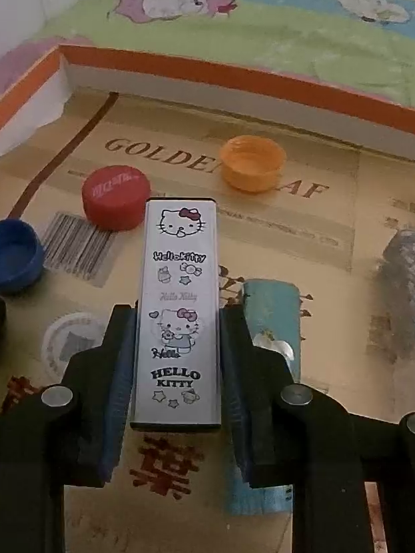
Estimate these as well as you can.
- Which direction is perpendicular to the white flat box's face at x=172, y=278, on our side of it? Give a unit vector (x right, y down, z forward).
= [0.06, -0.45, -0.89]
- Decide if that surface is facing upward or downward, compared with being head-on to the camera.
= Upward.
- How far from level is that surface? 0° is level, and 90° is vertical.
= 5 degrees.
